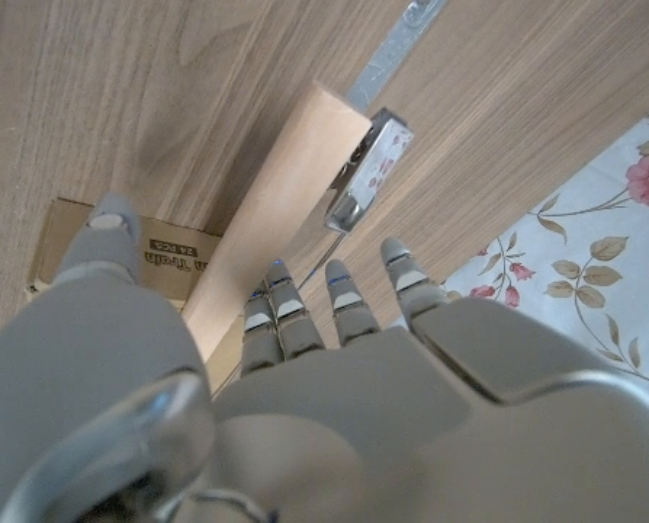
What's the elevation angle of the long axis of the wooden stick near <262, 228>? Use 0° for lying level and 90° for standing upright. 1 degree
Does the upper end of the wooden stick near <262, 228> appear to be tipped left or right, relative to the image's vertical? Right
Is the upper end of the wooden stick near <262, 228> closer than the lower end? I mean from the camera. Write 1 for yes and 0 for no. 1
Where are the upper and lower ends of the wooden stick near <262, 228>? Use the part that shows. <343, 99> and <187, 347>
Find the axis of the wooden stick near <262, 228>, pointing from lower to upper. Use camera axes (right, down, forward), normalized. x=0.60, y=-0.69, z=-0.41
